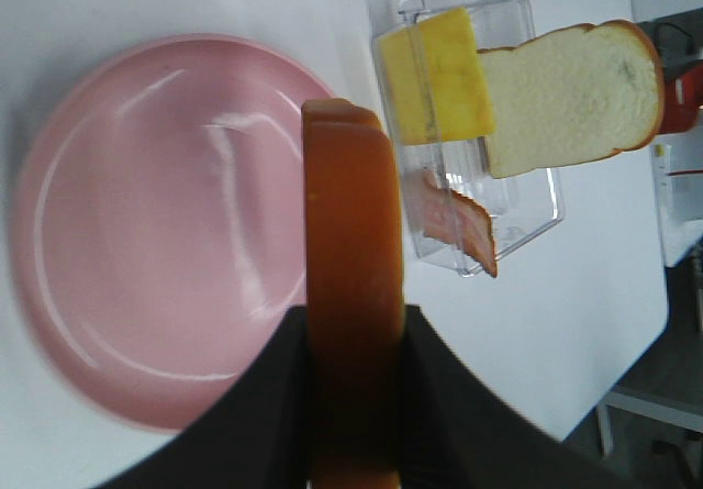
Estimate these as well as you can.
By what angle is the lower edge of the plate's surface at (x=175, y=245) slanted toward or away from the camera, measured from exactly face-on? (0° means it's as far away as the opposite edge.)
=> 4 degrees away
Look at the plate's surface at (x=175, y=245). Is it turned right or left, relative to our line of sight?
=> Right
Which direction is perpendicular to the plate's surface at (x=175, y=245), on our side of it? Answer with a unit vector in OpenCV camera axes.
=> x=0.64, y=0.05, z=-0.77
